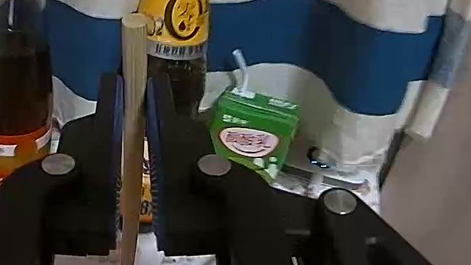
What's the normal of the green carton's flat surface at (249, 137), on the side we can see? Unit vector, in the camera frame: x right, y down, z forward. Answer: x=-0.21, y=0.48, z=-0.85
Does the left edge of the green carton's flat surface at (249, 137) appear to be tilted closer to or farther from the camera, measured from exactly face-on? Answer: farther
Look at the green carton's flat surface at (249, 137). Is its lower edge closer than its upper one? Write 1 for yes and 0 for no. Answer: 0
